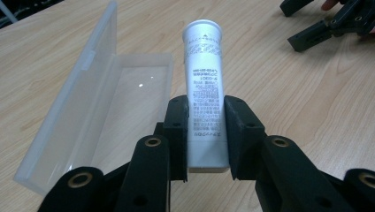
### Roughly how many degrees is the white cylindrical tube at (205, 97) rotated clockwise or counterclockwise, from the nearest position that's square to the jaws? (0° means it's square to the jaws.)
CCW by 1 degree.

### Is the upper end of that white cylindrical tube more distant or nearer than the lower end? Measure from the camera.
More distant.

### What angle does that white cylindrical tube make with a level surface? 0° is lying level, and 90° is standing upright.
14 degrees.

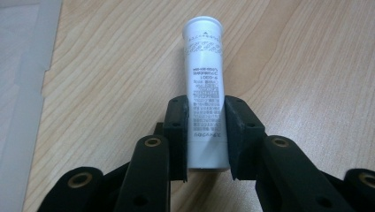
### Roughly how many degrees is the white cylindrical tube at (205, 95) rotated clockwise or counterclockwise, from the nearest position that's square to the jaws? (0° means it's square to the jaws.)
CCW by 1 degree.

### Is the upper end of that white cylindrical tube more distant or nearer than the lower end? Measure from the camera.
More distant.

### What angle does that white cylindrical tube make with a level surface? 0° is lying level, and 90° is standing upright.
10 degrees.

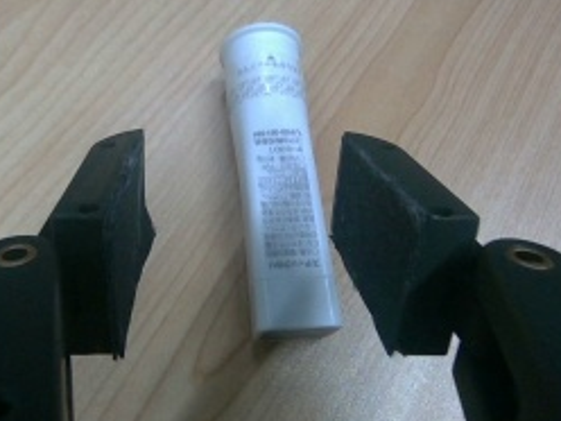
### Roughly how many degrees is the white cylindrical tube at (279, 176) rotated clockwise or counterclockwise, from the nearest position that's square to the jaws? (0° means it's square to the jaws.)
CCW by 4 degrees.

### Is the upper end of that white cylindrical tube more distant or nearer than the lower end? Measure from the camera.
More distant.

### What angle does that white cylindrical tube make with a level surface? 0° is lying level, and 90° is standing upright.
3 degrees.

